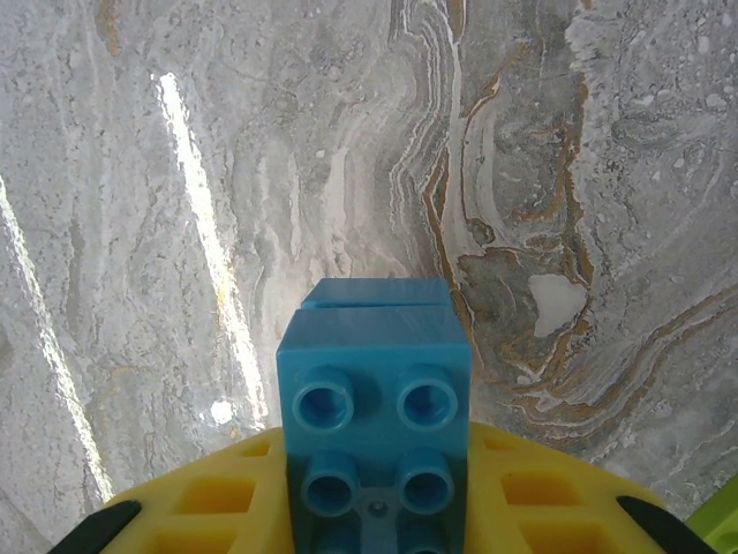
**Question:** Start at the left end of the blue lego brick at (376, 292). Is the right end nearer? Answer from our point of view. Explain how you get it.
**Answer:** Ends: right (450, 293); left (302, 291)
Axis, left to right (right, down, forward): (0.98, 0.00, -0.19)
Result: yes

